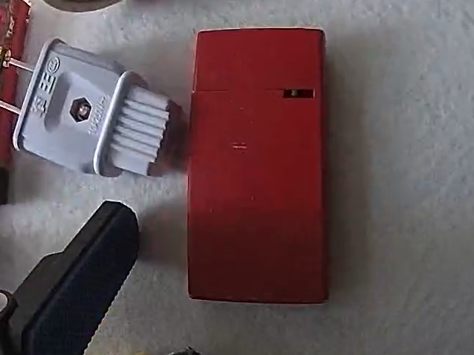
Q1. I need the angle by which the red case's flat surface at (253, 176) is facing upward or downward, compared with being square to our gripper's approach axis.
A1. 31° upward.

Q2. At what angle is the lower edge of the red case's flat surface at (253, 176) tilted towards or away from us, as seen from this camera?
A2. 4° towards us.

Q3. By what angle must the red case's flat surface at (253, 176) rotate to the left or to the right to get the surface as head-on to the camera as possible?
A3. Turn it 9° to the right.

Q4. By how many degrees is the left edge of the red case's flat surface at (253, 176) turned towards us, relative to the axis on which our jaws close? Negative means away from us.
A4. 0

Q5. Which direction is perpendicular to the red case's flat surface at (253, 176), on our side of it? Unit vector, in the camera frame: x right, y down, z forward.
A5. [-0.19, -0.06, -0.98]

